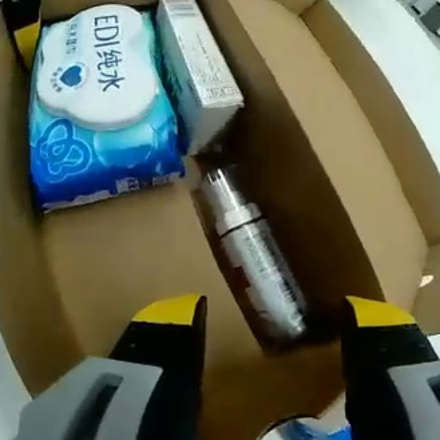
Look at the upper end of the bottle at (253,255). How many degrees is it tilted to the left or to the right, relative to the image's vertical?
Left by 26 degrees
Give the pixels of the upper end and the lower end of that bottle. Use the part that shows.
(213,169) and (296,338)
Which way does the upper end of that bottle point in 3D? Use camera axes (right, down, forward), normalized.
[-0.41, -0.90, 0.17]
